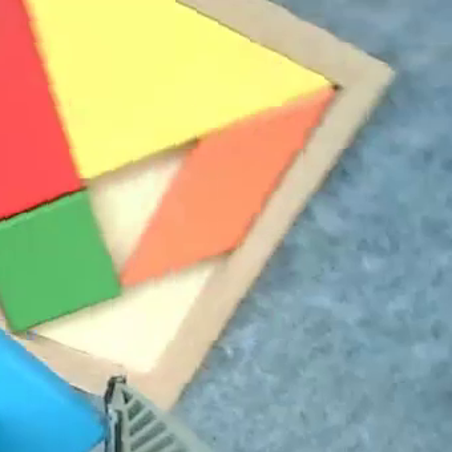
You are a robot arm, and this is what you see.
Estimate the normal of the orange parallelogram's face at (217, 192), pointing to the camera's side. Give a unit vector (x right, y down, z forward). (0.28, 0.31, -0.91)
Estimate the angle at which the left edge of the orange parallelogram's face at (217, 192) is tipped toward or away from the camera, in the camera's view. 16 degrees toward the camera
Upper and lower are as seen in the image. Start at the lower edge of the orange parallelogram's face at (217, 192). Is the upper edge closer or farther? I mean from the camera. closer
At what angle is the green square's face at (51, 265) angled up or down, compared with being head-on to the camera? 21 degrees down
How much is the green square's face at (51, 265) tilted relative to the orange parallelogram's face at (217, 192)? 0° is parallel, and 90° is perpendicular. 1 degree
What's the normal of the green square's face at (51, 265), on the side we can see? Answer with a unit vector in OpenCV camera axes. (0.27, 0.30, -0.91)
